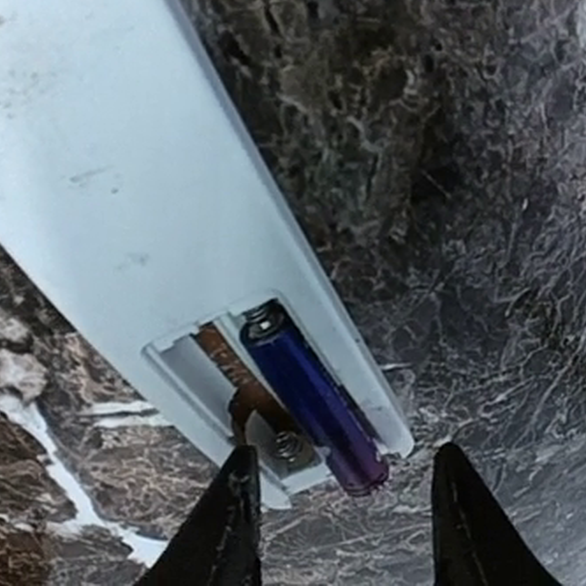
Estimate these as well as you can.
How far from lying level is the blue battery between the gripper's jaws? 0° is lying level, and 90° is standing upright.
13°
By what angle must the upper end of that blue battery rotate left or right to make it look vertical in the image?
Turn it right by 34°
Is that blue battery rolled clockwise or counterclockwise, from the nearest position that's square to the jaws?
Counterclockwise
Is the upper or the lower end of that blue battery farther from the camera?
Lower
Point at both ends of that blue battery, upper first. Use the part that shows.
(255, 310) and (376, 488)
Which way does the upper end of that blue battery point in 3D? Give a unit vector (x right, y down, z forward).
(-0.44, -0.76, -0.48)
